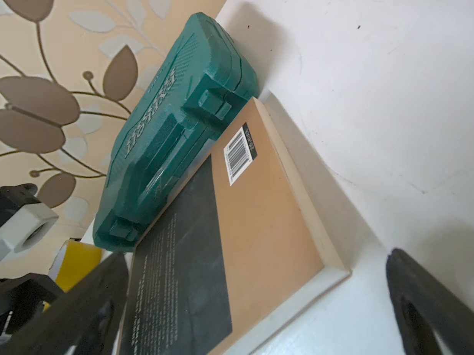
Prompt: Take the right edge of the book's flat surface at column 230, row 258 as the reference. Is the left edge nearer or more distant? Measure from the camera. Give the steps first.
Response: Normal (right, down, forward): [-0.77, -0.34, -0.54]
Result: more distant

